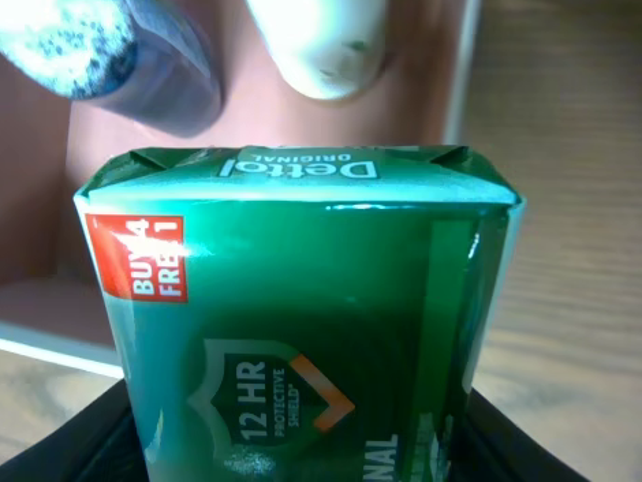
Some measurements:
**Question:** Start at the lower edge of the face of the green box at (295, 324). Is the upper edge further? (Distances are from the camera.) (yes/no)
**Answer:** No.

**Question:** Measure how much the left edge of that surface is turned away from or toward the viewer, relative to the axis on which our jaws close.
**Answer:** Away from the viewer by 2°.

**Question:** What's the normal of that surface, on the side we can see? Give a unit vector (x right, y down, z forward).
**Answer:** (0.01, 0.39, -0.92)

